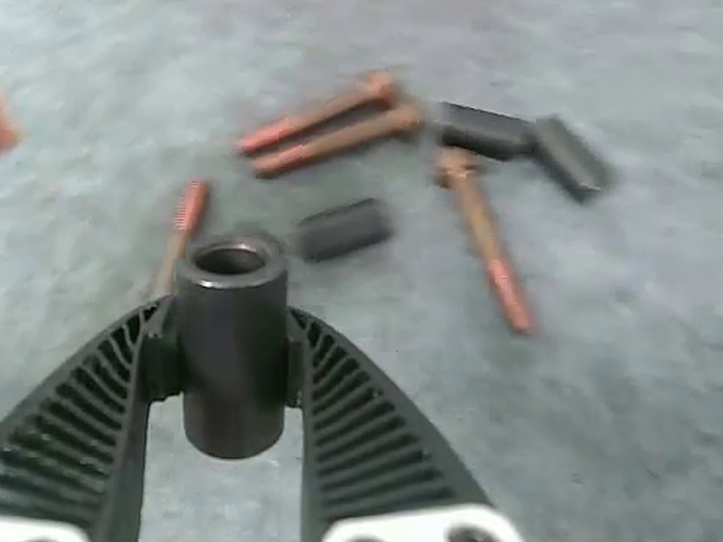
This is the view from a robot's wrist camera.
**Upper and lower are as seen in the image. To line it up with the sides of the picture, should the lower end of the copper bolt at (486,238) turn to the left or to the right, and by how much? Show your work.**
Ends: lower (527,334); upper (447,147)
Result: Turn it to the left by 23°.

